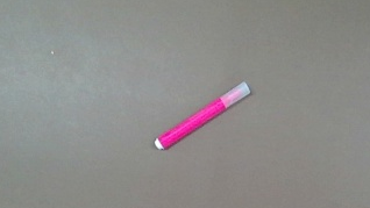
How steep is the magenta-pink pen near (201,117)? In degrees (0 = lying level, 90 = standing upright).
2°.
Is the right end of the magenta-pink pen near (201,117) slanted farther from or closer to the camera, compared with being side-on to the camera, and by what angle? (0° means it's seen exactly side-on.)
Farther from the camera by 2°.
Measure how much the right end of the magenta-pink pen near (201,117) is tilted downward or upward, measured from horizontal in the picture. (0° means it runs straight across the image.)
Upward by 34°.
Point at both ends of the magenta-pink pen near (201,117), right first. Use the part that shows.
(248,86) and (156,147)
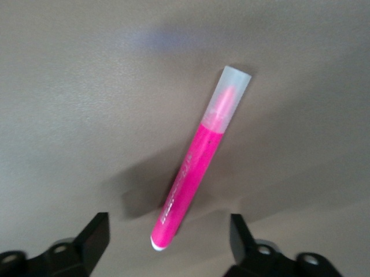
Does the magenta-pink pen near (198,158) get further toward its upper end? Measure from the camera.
No.
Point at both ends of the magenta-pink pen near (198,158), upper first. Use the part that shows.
(238,70) and (155,249)
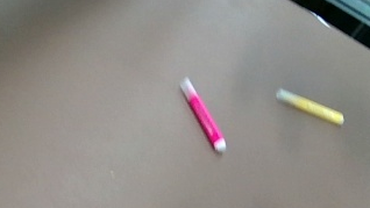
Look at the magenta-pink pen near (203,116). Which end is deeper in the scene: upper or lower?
The upper end.
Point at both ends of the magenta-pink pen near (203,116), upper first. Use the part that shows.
(182,80) and (224,151)
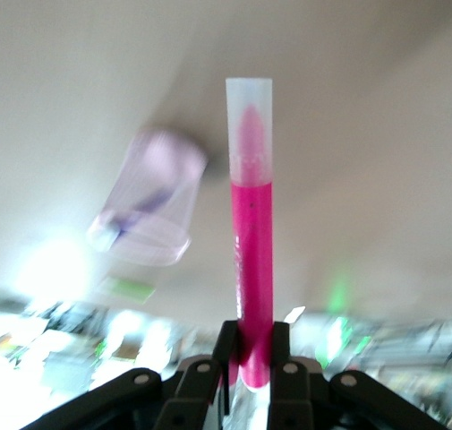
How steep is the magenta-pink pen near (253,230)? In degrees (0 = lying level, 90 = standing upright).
42°.
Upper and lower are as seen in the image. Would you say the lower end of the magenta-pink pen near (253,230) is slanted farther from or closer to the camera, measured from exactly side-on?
Farther from the camera.
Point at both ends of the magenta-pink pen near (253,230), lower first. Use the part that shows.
(258,388) and (248,78)
